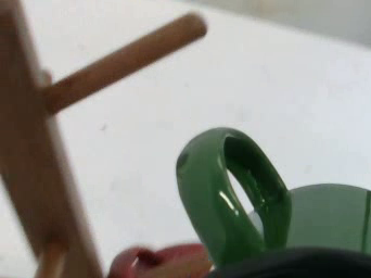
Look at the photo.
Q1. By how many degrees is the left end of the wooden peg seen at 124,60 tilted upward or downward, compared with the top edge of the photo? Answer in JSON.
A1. {"direction": "down", "degrees": 27}

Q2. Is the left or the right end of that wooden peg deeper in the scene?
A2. The left end

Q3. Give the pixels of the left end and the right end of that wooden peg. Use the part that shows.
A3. 42,103 and 203,19

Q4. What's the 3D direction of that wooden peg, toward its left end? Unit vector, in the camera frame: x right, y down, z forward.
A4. [-0.86, 0.45, 0.26]

